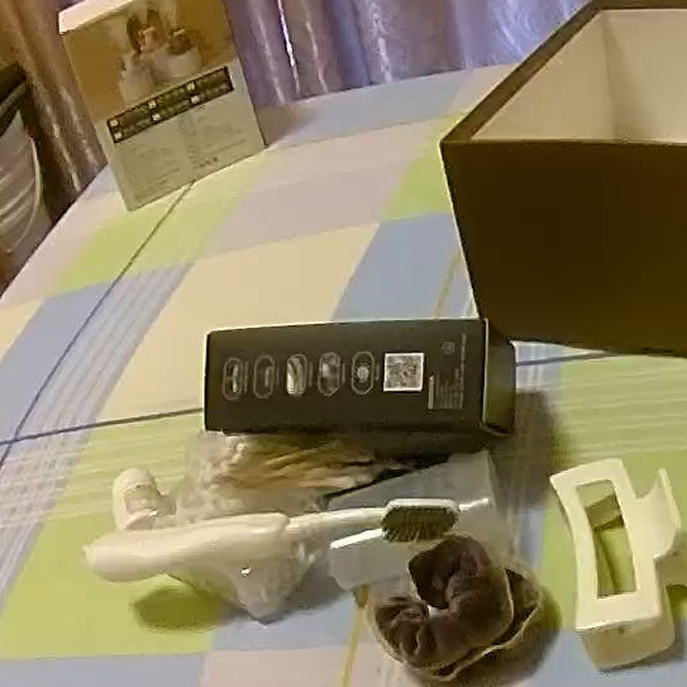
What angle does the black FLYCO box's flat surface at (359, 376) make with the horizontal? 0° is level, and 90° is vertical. 44 degrees
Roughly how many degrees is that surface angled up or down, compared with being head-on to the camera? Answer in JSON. {"direction": "up", "degrees": 8}
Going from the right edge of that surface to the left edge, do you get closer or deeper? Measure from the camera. deeper
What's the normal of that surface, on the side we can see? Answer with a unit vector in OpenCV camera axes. (-0.33, -0.16, -0.93)
